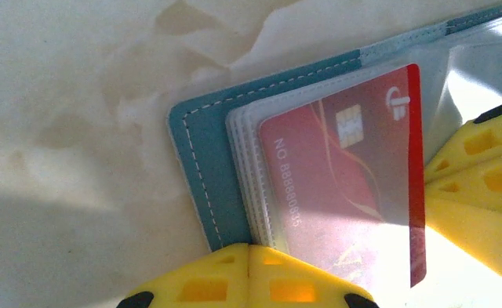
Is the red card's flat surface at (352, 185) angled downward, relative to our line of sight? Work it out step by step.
Normal (right, down, forward): (0.40, 0.26, -0.88)
Result: Yep.
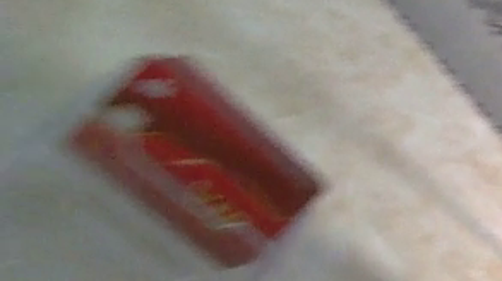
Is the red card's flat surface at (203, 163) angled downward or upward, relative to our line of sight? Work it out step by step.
Normal (right, down, forward): (-0.09, 0.19, -0.98)
Result: Down.
